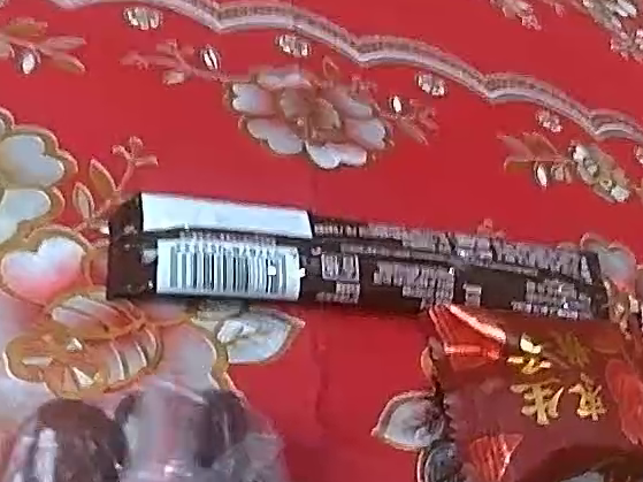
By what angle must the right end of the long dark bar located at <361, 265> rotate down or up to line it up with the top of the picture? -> turn it 5° up
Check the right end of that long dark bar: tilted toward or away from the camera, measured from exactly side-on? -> away
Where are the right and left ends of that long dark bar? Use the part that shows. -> <612, 294> and <106, 245>
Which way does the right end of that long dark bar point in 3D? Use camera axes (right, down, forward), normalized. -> [0.93, 0.08, 0.36]
